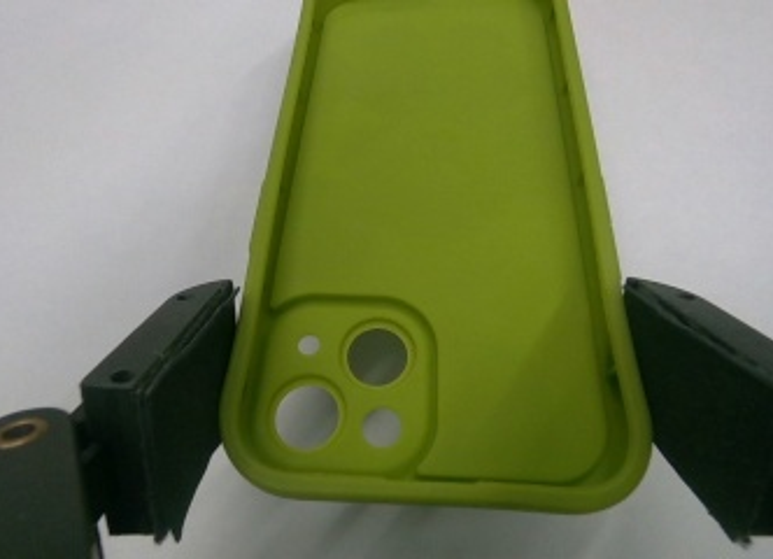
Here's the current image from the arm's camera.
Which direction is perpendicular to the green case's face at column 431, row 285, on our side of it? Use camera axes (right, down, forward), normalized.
[-0.03, -0.47, -0.88]
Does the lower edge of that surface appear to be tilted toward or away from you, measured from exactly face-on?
toward
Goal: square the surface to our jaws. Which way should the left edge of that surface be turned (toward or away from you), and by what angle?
turn it 3° toward me
